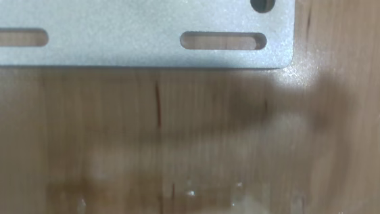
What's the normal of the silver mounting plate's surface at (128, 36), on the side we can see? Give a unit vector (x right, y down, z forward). x=0.05, y=0.06, z=-1.00
